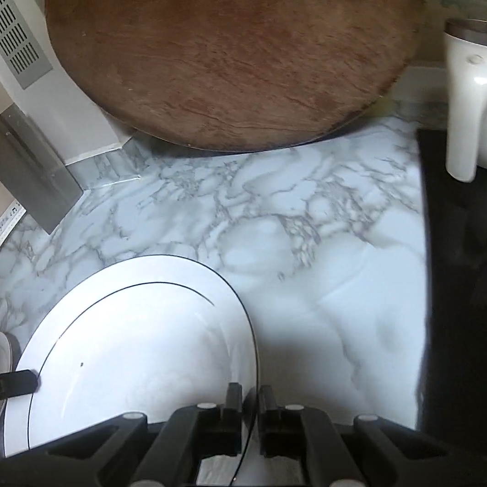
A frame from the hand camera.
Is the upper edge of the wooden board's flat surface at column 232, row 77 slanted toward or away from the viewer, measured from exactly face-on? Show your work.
Normal (right, down, forward): (-0.18, 0.76, -0.63)
Result: Toward.
